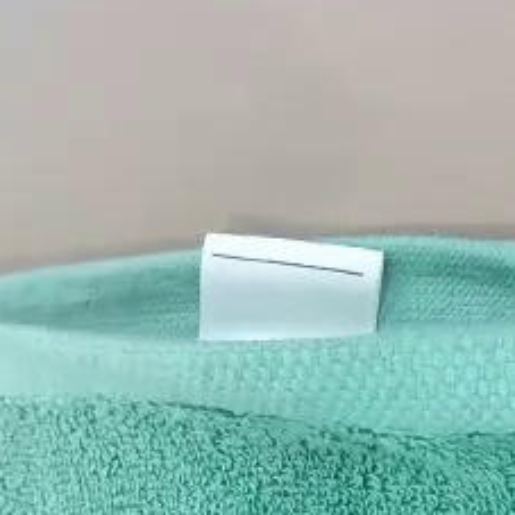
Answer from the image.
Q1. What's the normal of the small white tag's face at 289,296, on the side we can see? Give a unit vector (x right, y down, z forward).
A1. [-0.45, -0.13, -0.88]

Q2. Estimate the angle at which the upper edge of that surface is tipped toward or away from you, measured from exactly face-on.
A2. Away by 5 deg

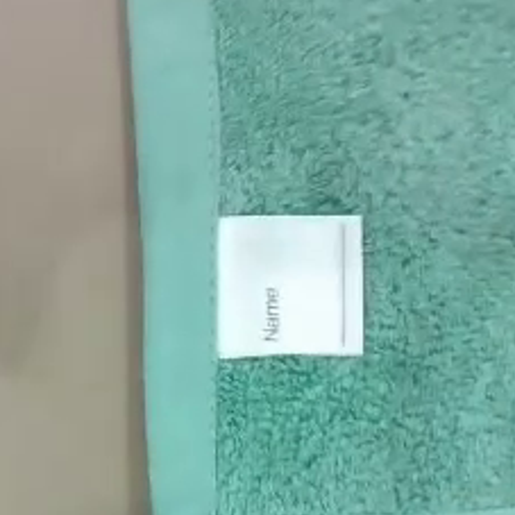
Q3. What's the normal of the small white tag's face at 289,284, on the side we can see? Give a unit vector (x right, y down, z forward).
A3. [0.21, 0.15, -0.97]

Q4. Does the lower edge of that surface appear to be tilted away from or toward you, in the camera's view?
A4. Away

